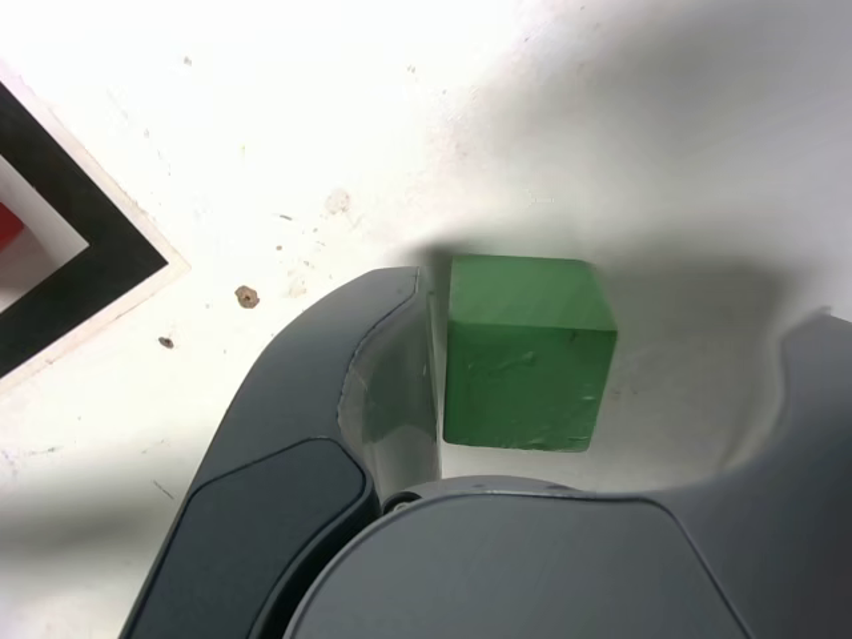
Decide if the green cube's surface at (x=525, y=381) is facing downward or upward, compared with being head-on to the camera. Down.
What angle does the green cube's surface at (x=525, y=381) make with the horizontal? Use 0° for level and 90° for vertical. 7°.
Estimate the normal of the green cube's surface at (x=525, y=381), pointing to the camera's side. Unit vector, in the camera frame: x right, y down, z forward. x=-0.10, y=0.40, z=-0.91
